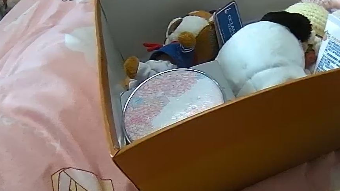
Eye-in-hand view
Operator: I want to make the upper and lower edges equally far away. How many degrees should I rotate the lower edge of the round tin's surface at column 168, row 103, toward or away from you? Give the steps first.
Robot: Normal (right, down, forward): [-0.19, -0.61, -0.77]
Result: Turn it away from me by 37 deg.
